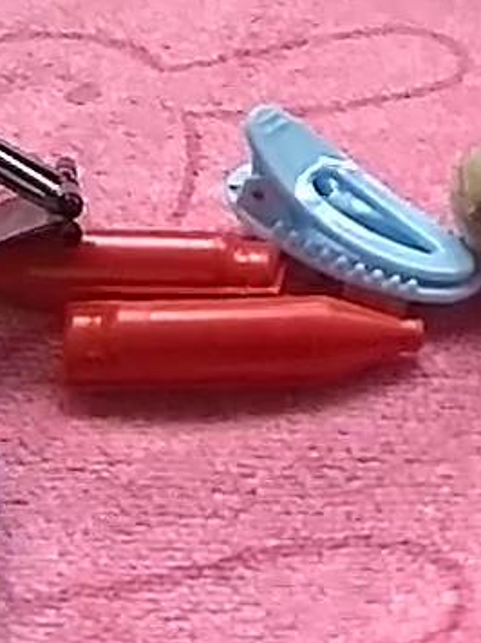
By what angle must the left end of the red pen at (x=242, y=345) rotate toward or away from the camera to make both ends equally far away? Turn it 3 degrees toward the camera.
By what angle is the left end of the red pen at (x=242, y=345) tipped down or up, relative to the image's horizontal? 2 degrees down.
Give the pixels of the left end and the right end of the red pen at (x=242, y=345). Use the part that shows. (x=61, y=349) and (x=424, y=338)
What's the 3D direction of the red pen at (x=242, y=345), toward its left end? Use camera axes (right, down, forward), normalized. [-1.00, 0.04, 0.05]
